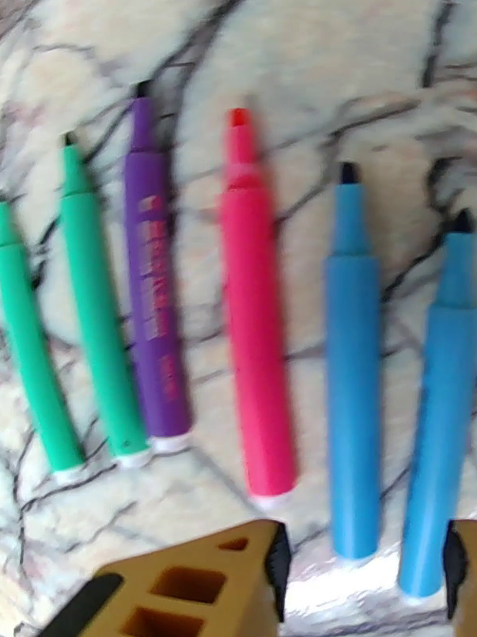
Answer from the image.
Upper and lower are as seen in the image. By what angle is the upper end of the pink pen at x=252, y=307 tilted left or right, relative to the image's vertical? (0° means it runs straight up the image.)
Left by 5°.
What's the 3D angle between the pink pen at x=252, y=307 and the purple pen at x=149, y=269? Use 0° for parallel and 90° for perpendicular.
1°.
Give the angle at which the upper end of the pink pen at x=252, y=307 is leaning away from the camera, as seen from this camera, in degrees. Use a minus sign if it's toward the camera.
-4
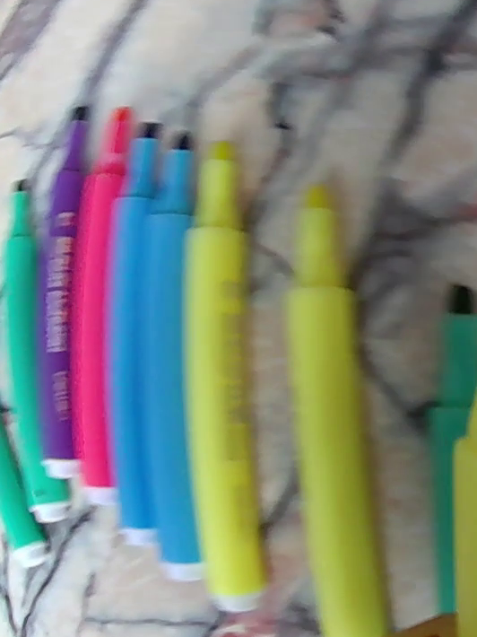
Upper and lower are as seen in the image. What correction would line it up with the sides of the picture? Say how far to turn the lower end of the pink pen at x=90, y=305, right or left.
Turn it right by 3°.
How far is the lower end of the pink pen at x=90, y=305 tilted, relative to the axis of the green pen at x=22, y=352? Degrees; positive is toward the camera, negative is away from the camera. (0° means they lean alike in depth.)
-10
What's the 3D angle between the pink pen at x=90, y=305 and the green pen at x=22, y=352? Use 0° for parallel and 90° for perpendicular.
11°.
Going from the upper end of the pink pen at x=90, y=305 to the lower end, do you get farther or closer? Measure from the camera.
Closer.
